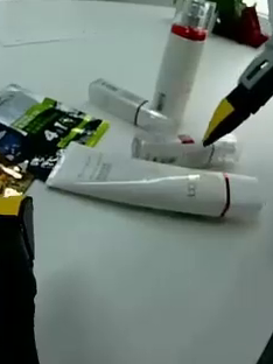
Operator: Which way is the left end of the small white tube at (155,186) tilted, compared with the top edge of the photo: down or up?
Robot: up
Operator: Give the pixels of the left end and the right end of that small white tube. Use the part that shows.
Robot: (51,161) and (262,198)
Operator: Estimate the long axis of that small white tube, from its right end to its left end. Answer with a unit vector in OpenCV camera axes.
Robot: x=-0.98, y=-0.19, z=0.12
